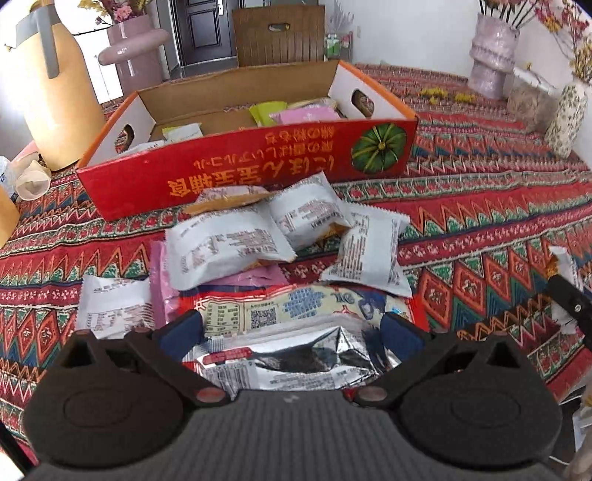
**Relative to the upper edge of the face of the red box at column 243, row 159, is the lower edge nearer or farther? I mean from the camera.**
Farther

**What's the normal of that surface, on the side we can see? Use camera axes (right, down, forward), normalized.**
(0.20, 0.78, -0.59)

